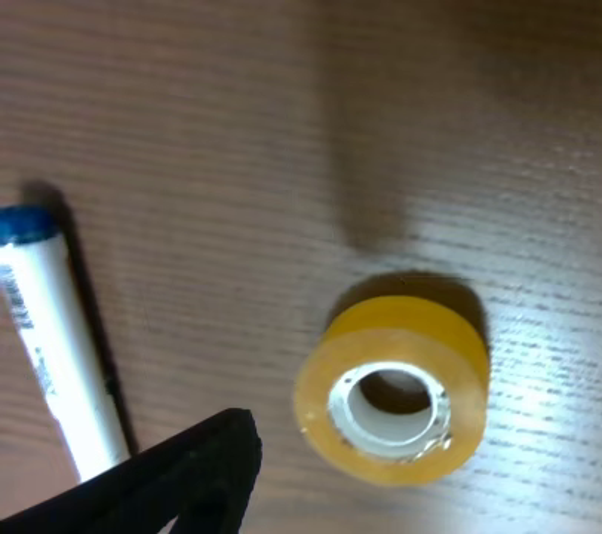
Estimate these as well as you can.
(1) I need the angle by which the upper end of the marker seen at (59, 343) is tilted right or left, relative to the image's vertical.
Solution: 19° left.
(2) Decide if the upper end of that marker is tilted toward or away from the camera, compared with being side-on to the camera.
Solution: Toward.
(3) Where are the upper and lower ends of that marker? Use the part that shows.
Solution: (13, 207) and (103, 473)
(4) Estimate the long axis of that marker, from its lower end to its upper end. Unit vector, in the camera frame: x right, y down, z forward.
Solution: [-0.07, -0.91, -0.41]
